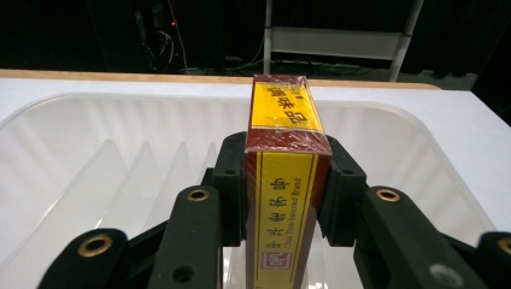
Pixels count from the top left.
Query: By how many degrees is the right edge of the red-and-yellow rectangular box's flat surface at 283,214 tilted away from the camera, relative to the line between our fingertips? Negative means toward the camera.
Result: 0
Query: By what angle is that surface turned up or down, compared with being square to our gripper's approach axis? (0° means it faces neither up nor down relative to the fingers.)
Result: Down by 13°
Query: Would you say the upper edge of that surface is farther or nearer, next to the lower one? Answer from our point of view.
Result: Nearer
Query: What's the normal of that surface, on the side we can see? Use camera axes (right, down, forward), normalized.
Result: [0.01, 0.52, -0.86]
